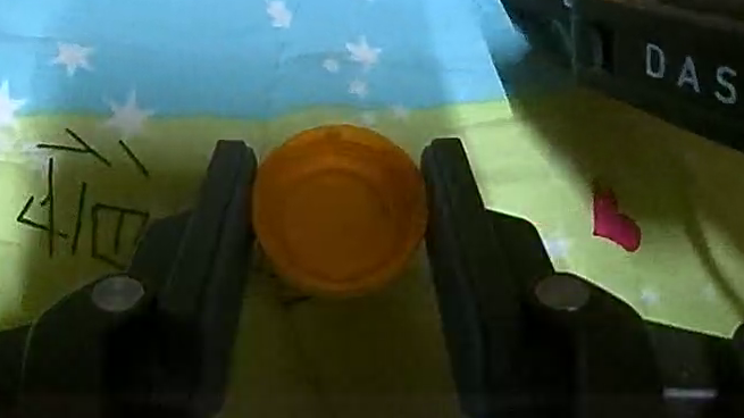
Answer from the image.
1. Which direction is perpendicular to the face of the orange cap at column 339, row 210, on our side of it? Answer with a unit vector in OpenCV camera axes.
x=0.12, y=-0.15, z=-0.98
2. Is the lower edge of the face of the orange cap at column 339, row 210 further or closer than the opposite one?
closer
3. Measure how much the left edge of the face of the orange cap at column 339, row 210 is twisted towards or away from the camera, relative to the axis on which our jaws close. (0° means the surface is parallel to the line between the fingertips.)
towards by 3°
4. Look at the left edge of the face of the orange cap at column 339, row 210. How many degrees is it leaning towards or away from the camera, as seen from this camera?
towards by 4°
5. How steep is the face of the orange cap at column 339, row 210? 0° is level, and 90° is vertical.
19°
